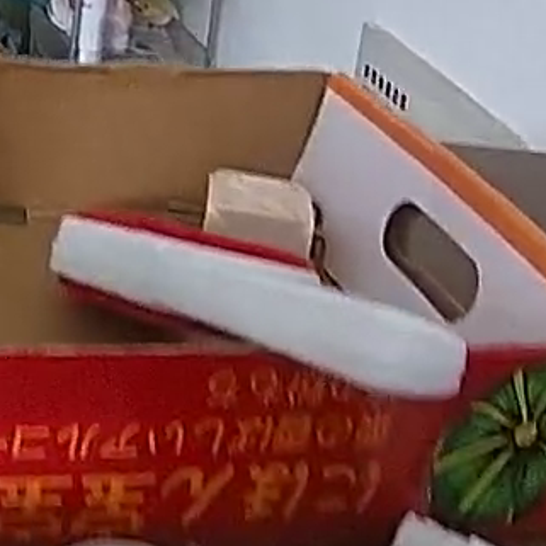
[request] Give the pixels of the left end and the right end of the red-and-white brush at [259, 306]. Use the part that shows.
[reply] [54, 238] and [461, 378]
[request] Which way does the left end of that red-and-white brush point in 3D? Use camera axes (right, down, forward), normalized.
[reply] (-0.49, -0.13, 0.86)
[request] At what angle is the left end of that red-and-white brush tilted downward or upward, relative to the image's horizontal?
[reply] 19 degrees up.
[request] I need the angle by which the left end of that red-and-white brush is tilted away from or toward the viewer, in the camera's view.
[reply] 63 degrees away.
